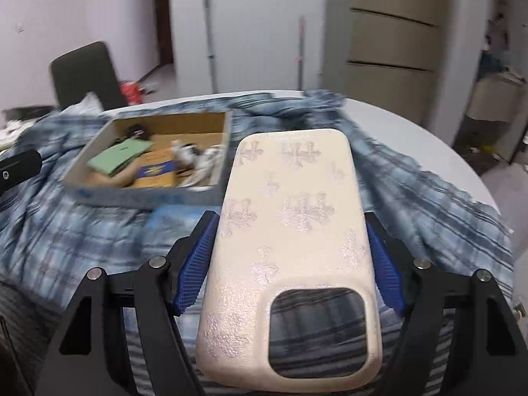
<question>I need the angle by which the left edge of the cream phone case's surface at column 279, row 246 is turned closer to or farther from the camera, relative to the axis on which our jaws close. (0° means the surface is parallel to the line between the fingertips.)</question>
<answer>4° farther</answer>
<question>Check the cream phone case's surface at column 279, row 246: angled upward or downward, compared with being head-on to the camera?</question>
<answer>up</answer>
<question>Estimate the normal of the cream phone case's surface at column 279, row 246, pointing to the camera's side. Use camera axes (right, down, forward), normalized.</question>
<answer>(-0.13, -0.63, -0.76)</answer>
